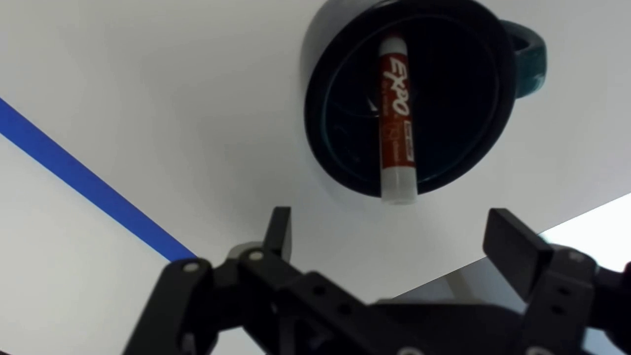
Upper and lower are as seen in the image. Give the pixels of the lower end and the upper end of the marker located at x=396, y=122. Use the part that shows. x=401, y=204 and x=390, y=34
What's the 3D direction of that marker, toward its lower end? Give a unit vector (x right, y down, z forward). (0.02, 0.98, -0.20)
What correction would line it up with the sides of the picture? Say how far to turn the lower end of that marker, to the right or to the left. turn it 4 degrees left
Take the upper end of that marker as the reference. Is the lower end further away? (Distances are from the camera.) no
